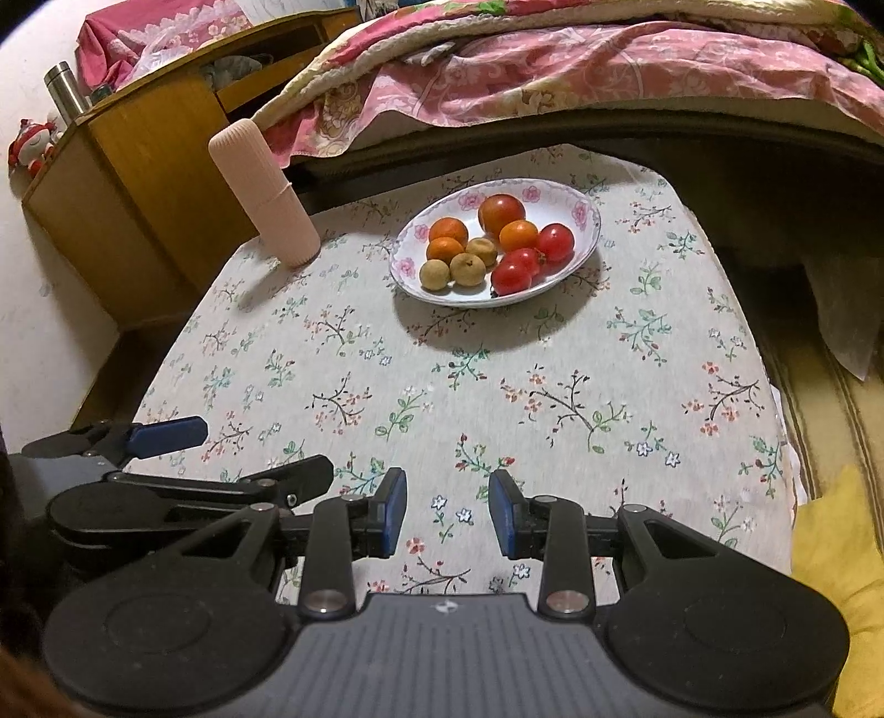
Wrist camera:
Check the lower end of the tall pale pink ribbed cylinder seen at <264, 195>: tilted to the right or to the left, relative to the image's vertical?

Right.

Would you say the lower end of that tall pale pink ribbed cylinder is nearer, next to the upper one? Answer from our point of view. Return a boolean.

False

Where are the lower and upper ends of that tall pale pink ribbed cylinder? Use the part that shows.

<307, 261> and <223, 129>

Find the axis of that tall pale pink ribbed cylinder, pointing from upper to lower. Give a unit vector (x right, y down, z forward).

[0.28, 0.58, 0.76]

